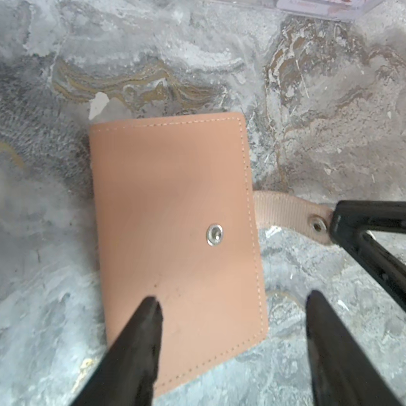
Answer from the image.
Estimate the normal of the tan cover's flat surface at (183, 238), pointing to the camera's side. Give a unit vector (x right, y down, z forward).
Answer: (0.40, 0.11, -0.91)
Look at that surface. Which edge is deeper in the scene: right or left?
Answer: right
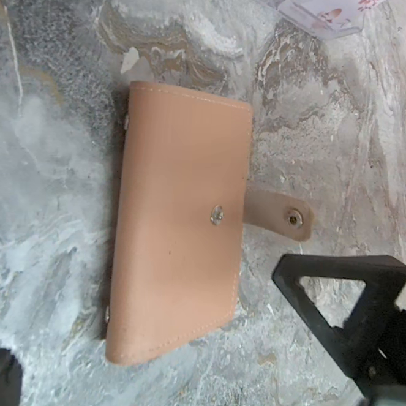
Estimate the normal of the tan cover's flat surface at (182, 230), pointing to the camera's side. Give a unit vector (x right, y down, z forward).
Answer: (0.72, 0.19, -0.67)
